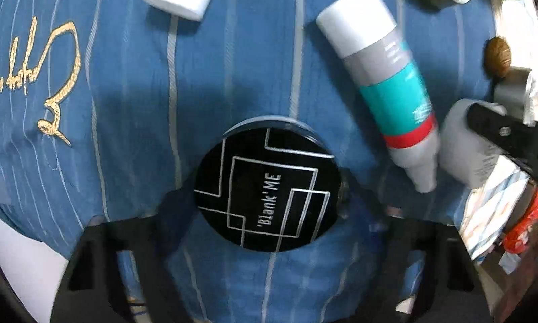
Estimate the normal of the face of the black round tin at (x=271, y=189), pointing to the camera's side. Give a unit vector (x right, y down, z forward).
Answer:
[0.01, 0.36, -0.93]
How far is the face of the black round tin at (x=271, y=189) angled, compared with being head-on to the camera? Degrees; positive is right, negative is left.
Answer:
1
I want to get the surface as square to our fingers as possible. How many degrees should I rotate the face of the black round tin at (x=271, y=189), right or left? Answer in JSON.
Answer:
{"turn": "none", "degrees": 0}
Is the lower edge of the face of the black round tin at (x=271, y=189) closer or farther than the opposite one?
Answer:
Farther.
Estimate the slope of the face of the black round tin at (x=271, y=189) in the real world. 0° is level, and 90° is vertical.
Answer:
3 deg.
